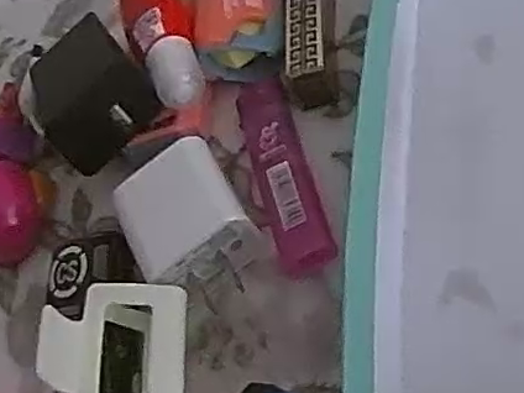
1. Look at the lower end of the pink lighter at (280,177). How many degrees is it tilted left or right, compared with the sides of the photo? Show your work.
Ends: lower (310,273); upper (254,80)
Result: 16° right
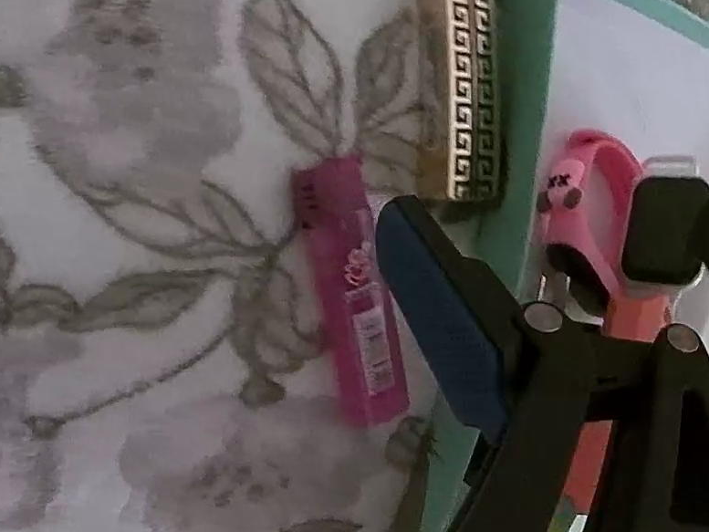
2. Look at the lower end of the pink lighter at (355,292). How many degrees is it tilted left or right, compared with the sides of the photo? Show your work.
Ends: lower (379,423); upper (324,160)
Result: 12° right
